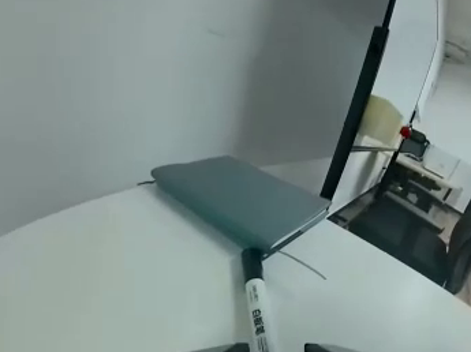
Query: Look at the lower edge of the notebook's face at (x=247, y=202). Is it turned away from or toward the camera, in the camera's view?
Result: Toward the camera.
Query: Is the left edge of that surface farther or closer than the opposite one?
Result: Closer.
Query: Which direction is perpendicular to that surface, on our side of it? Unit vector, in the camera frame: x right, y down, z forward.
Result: [0.11, -0.92, -0.37]
